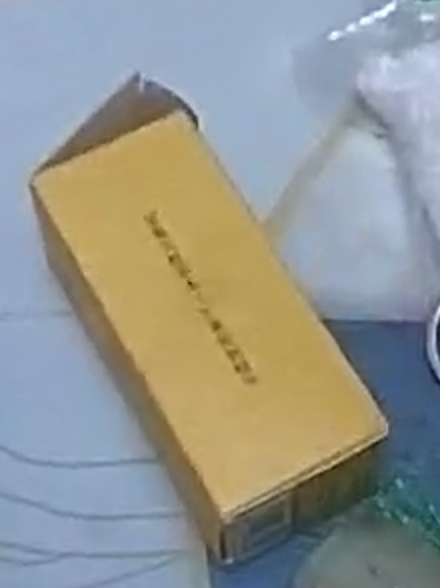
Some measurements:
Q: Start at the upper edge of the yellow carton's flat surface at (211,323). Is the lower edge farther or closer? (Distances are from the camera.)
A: closer
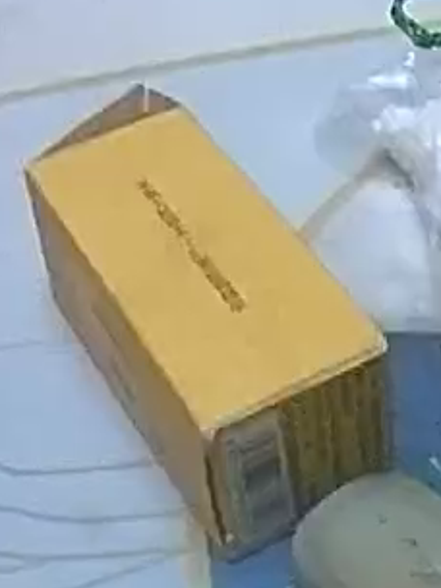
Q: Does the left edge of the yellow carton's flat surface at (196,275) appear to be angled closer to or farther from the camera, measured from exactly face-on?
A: farther
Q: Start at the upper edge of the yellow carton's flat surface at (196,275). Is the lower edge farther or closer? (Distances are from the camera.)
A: closer
